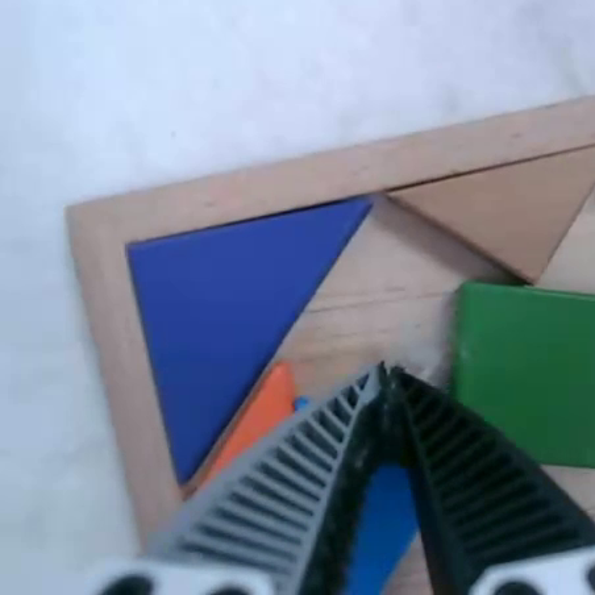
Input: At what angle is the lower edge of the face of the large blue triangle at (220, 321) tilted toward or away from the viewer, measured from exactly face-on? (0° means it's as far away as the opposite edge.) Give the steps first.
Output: Normal (right, down, forward): (-0.18, 0.11, -0.98)
Result: away by 9°
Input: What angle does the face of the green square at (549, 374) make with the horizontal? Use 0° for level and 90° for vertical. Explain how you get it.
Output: Normal (right, down, forward): (-0.15, 0.10, -0.98)
Up: (-0.15, 0.09, -0.98)
Result: 0°
